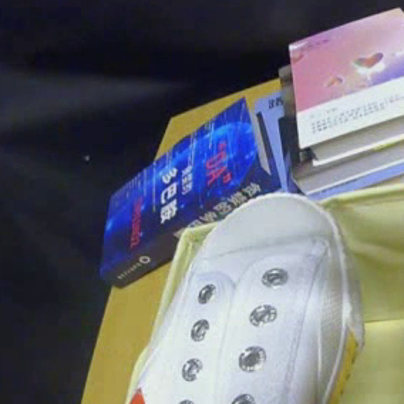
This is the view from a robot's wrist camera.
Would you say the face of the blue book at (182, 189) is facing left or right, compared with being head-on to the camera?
left
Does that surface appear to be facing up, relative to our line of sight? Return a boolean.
true
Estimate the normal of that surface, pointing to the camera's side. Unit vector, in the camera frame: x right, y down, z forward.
x=-0.74, y=-0.46, z=-0.50
